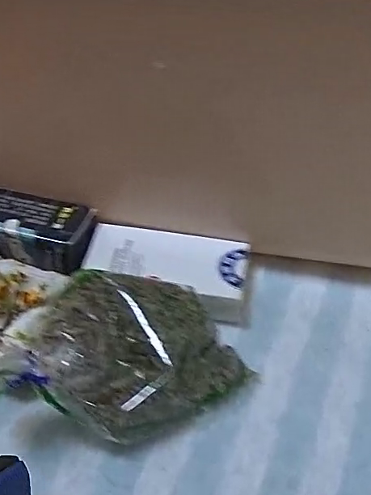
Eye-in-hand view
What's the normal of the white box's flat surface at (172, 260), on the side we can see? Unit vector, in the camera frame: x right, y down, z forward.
x=0.02, y=-0.71, z=-0.70

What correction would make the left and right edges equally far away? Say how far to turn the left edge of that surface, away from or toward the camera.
0°

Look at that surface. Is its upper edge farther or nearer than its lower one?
Farther

